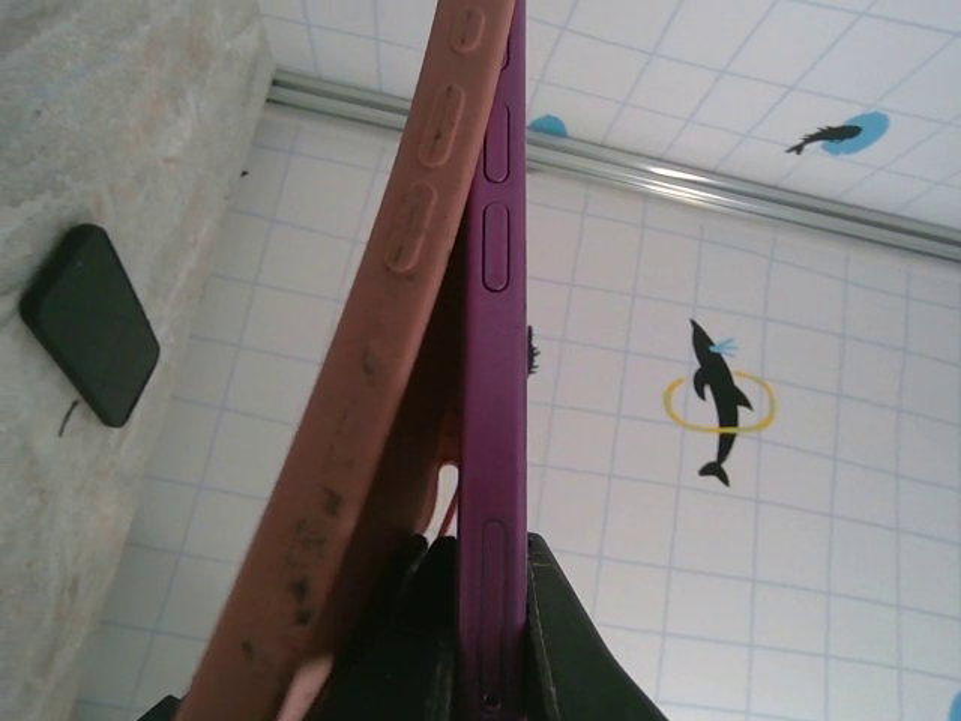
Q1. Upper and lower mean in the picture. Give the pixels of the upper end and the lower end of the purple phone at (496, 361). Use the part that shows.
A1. (508, 0) and (484, 720)

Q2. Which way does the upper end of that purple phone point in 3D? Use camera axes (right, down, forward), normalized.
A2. [0.04, -0.97, 0.23]

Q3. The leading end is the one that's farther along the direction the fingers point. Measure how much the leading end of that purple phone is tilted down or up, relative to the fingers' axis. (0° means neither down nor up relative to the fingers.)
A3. Up by 50°

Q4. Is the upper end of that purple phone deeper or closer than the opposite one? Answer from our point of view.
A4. Deeper

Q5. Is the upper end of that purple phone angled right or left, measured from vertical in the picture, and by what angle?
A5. Right by 2°

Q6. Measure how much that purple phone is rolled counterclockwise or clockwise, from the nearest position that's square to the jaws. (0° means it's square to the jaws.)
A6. Clockwise by 4°

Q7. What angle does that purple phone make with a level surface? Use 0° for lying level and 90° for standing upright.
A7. 8°

